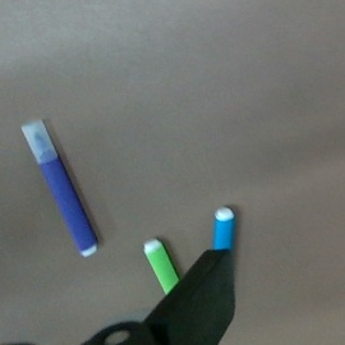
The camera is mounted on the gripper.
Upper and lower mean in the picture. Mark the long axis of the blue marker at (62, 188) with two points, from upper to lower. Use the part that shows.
(29, 122) and (93, 253)
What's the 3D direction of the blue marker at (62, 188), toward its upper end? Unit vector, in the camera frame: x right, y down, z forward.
x=-0.37, y=-0.89, z=-0.25
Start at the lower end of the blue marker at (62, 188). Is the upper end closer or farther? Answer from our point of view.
closer
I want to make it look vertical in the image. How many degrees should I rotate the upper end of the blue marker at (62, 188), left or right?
turn it right by 26°
